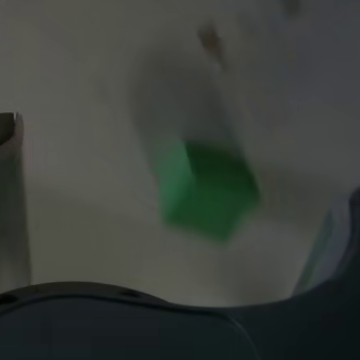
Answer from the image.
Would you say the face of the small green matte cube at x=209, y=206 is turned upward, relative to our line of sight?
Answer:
nope
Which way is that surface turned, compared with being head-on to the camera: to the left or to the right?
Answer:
to the right
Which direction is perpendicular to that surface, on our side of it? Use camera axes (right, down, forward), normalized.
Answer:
x=0.15, y=0.55, z=-0.82
